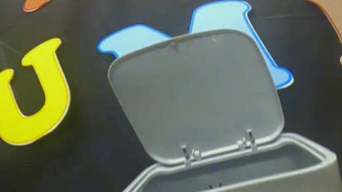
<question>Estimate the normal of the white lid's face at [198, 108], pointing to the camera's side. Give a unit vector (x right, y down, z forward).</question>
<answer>(-0.09, 0.06, -0.99)</answer>
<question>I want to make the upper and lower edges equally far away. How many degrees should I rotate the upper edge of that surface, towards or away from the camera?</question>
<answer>Turn it 6° away from the camera.</answer>
